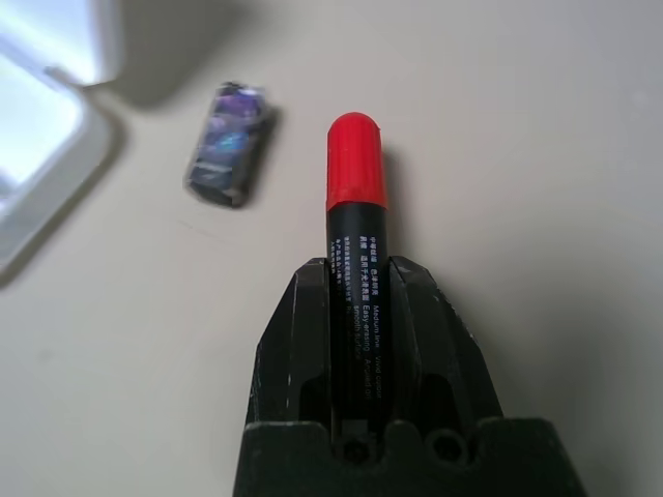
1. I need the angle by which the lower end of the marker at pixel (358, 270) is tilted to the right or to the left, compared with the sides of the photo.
Right by 2°.
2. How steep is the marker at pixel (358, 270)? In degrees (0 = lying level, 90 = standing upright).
3°.
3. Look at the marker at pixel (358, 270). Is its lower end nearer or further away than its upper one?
Nearer.
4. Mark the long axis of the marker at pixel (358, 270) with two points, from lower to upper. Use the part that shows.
(363, 433) and (353, 113)
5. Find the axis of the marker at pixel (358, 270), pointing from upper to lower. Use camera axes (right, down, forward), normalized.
[0.01, 0.95, -0.33]
